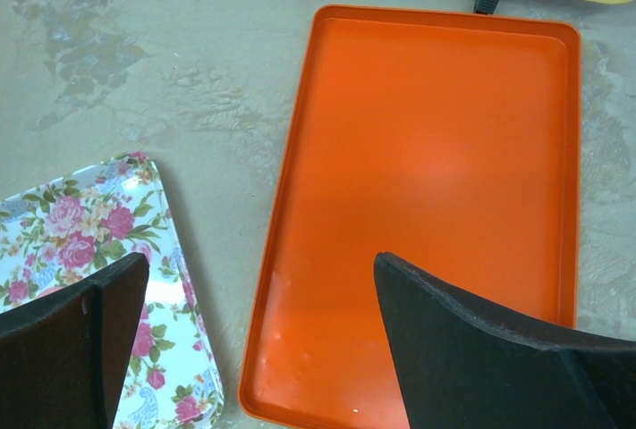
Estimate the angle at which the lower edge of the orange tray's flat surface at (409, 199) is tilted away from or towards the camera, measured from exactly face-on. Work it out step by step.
Normal (right, down, forward): x=0.01, y=-0.25, z=-0.97
Result: 17° towards the camera

